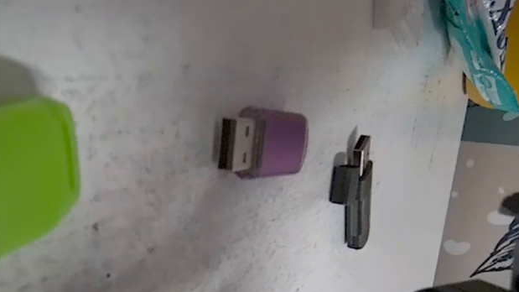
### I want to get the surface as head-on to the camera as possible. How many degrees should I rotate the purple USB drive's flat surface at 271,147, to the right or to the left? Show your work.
Normal (right, down, forward): [0.88, 0.09, -0.46]
Result: turn it to the left by 64 deg

